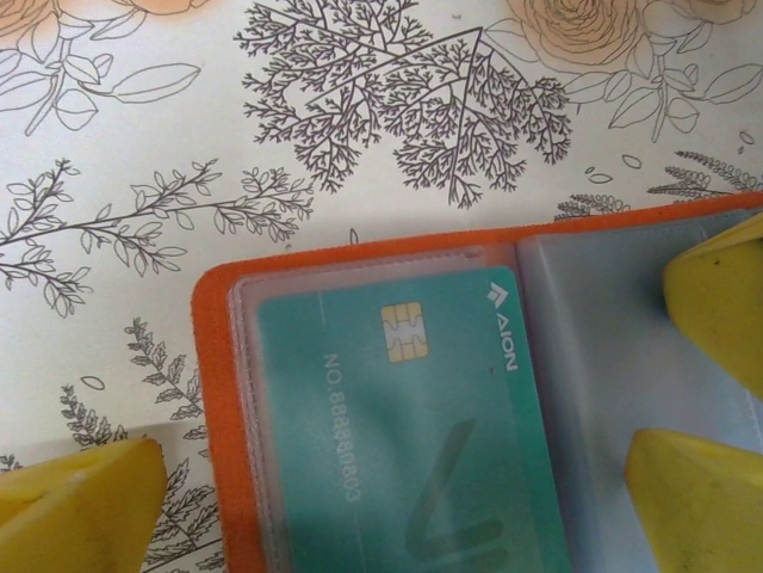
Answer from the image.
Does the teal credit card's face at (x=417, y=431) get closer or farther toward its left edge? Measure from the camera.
closer

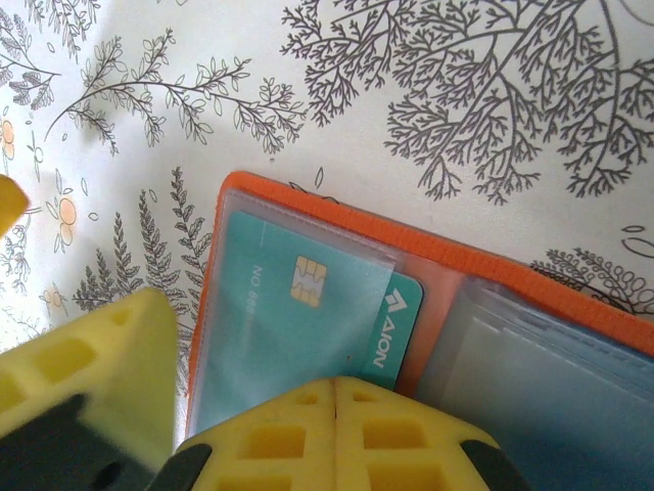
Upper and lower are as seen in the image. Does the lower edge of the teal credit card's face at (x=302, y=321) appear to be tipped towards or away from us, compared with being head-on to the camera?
away

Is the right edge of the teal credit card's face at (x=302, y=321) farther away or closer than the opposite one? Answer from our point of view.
closer

